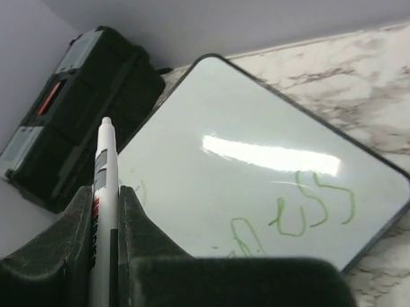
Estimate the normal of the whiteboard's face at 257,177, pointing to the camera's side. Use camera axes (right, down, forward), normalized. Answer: (-0.21, -0.25, -0.94)
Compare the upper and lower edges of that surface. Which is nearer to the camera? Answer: the lower edge
